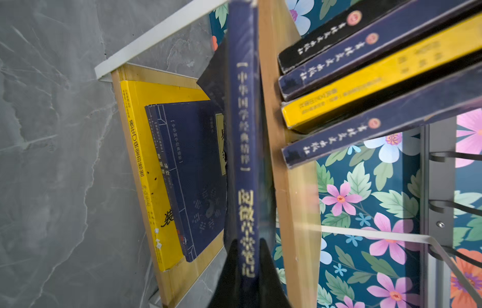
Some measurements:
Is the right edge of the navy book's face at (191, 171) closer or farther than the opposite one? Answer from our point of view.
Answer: Farther.
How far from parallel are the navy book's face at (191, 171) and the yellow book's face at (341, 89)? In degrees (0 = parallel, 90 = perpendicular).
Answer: 80 degrees.
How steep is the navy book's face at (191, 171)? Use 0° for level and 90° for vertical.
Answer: 5 degrees.
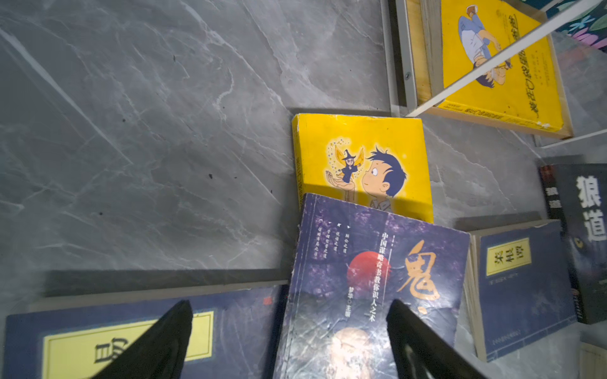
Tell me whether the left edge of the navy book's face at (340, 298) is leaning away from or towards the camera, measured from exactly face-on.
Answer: Towards the camera.
